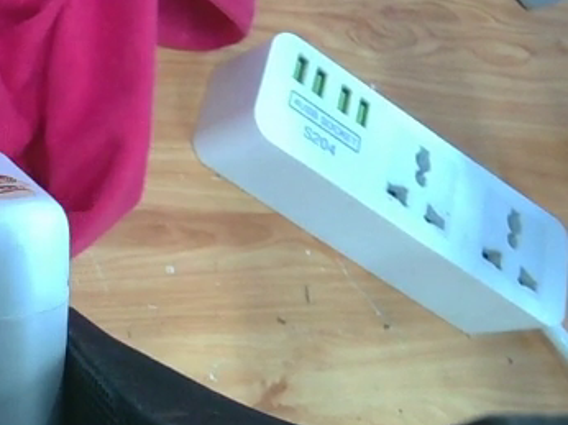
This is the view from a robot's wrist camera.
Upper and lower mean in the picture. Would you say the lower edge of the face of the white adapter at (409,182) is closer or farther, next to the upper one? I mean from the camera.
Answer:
Closer.
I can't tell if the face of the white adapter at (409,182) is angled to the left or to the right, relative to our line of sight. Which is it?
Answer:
To the right.
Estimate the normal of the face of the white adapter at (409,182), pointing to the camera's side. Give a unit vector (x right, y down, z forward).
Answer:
[0.73, -0.24, -0.64]
